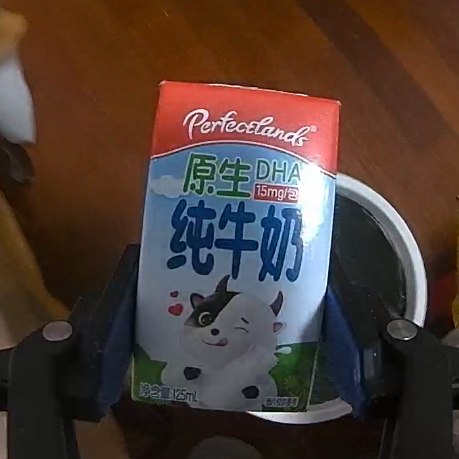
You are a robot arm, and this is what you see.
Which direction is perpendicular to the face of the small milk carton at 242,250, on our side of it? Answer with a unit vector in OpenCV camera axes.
(0.07, 0.02, -1.00)
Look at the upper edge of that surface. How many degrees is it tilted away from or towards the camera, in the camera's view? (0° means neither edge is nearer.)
towards by 4°
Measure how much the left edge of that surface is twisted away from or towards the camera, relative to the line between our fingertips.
towards by 3°
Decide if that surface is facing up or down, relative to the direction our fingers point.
up
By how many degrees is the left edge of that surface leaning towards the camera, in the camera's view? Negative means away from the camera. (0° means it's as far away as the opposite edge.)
6
